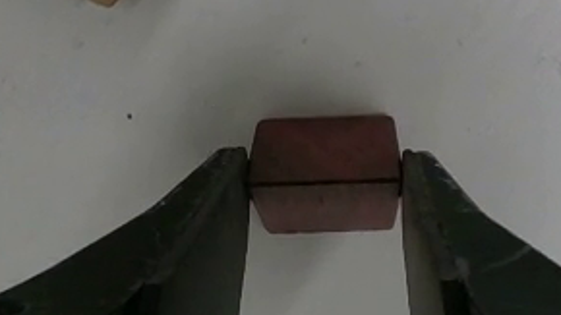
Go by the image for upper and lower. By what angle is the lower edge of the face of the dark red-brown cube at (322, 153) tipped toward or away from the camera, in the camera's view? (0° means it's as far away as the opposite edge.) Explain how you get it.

Normal (right, down, forward): x=-0.09, y=-0.70, z=-0.71
Result: 45° toward

